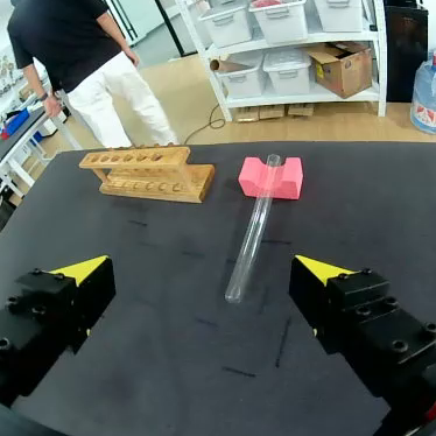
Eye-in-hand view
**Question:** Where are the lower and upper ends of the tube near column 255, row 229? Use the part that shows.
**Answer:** column 231, row 302 and column 276, row 154

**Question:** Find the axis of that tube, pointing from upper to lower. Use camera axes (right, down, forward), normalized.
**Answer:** (-0.33, 0.90, -0.28)

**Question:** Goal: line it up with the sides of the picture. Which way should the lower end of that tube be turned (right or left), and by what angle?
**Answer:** Turn it 17° right.

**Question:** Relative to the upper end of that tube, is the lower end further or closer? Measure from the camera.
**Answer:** Closer.

